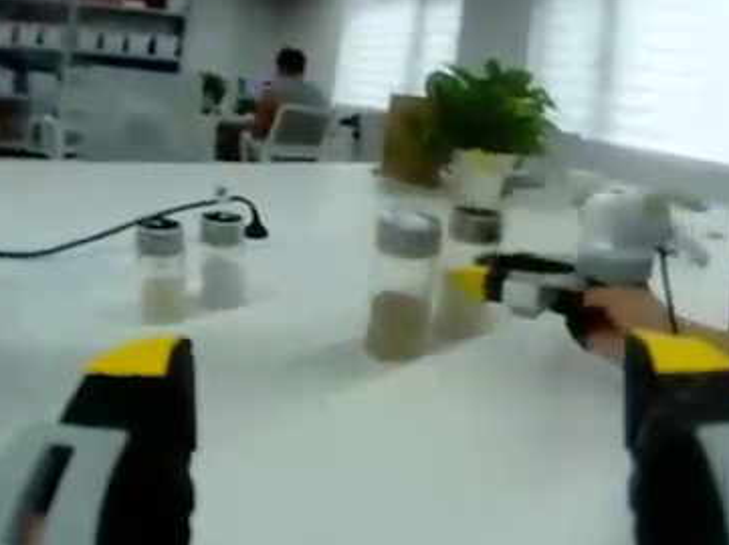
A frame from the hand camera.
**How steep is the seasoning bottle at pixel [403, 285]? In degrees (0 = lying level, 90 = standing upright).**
89°.

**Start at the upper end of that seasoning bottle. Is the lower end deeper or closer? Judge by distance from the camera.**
Deeper.

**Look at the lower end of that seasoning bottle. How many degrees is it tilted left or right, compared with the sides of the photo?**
7° left.

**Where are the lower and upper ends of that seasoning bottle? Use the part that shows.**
[394, 360] and [412, 211]

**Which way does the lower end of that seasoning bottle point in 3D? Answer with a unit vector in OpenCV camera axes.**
[-0.09, 0.91, 0.40]

